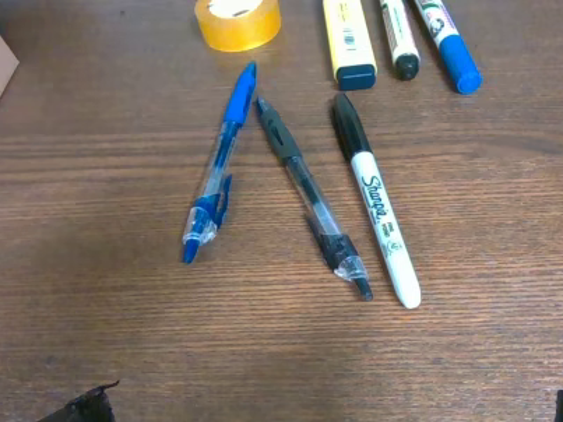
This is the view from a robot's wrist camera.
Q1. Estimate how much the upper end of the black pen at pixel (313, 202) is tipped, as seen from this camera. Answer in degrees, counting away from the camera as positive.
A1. 39

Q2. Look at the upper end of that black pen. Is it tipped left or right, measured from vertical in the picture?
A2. Left.

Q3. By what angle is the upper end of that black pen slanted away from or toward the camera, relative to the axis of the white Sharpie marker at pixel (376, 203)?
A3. 0 degrees.

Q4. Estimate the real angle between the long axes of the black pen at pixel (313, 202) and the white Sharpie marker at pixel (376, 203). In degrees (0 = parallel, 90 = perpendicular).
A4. 10 degrees.

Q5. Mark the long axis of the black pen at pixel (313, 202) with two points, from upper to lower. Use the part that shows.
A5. (259, 96) and (365, 302)

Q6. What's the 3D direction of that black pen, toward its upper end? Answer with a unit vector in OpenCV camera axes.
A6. [-0.33, -0.73, 0.60]

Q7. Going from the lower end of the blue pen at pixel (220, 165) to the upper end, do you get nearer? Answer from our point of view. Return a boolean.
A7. False

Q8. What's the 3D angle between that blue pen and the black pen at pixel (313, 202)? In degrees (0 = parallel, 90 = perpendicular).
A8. 29 degrees.

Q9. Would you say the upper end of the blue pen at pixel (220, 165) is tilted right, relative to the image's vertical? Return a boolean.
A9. True

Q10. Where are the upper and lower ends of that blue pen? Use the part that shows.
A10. (250, 61) and (192, 265)

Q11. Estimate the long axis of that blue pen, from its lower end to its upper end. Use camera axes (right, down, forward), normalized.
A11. [0.15, -0.82, 0.55]

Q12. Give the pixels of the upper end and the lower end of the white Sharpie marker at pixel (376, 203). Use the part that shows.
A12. (337, 94) and (415, 308)

